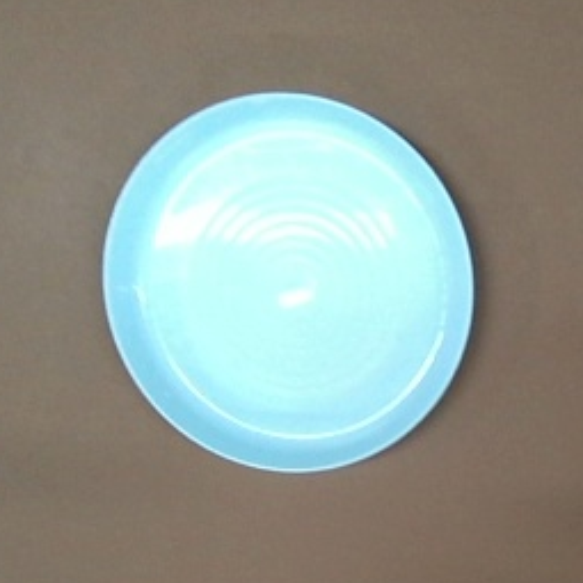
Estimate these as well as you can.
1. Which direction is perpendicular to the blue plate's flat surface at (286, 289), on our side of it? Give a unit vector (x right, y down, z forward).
[-0.22, 0.05, -0.97]
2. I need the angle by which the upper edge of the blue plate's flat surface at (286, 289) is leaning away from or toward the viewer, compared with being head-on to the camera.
toward by 3 deg
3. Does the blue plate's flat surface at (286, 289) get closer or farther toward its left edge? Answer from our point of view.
farther
